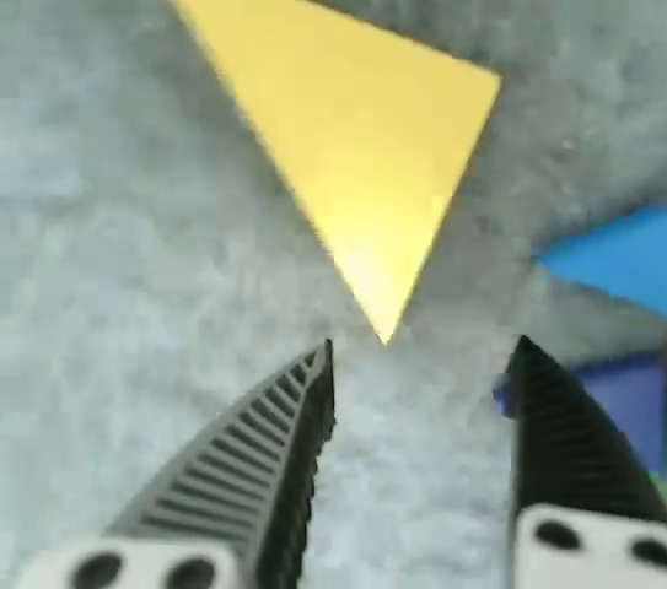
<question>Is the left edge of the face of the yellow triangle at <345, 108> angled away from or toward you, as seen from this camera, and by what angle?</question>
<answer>4 deg away</answer>
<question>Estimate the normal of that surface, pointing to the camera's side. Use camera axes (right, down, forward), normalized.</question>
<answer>(-0.08, 0.32, -0.94)</answer>
